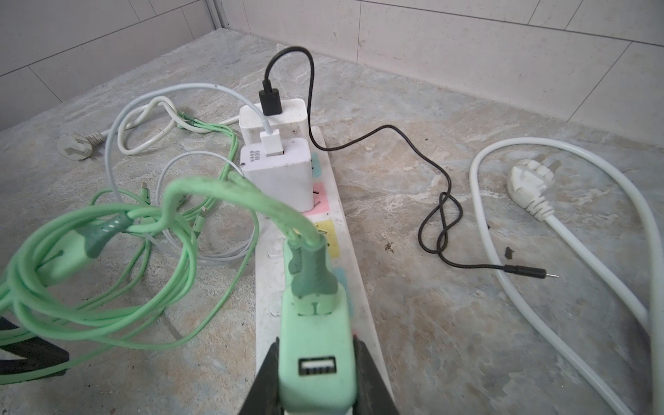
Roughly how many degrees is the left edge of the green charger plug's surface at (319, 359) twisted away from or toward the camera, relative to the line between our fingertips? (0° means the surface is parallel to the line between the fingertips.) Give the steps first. Normal (right, down, forward): x=0.02, y=-0.60, z=-0.80
Line between the fingertips: x=1.00, y=0.00, z=0.06
Result: Away from the camera by 2°.
